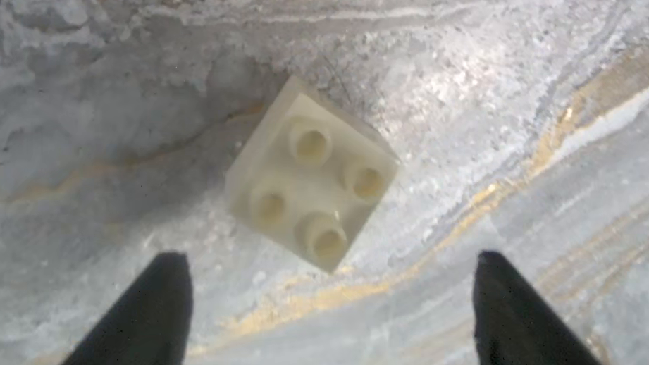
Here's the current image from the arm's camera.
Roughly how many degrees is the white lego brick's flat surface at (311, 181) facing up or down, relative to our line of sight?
Down by 23°.
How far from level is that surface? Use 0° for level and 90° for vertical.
4°.
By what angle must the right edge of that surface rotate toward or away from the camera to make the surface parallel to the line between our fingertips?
Turn it toward the camera by 9°.
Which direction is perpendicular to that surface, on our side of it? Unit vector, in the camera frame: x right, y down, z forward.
x=0.14, y=0.39, z=-0.91
